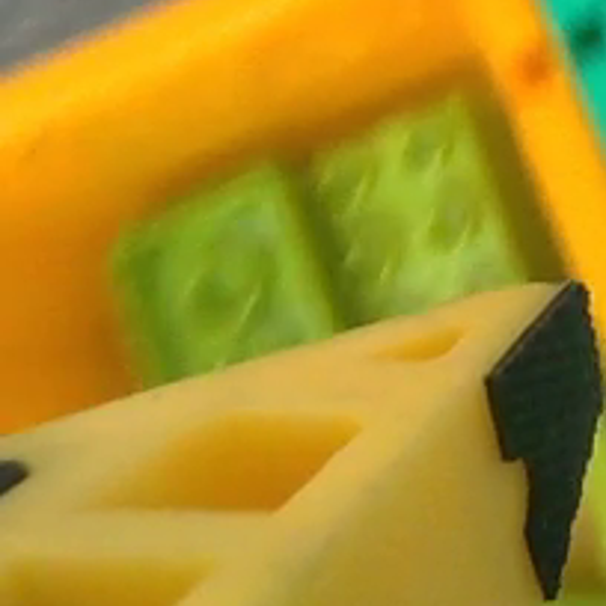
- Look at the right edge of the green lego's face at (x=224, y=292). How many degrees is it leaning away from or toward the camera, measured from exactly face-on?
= 20° toward.
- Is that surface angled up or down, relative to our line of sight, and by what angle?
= 5° down.
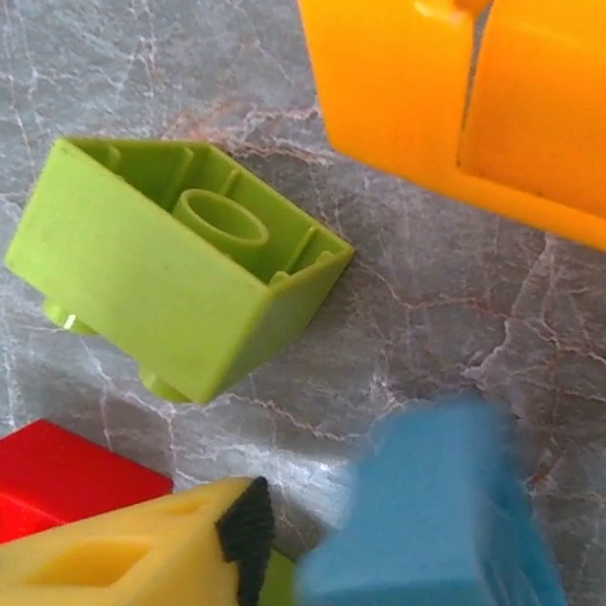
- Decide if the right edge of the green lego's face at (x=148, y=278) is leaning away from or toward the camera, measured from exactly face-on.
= Toward.
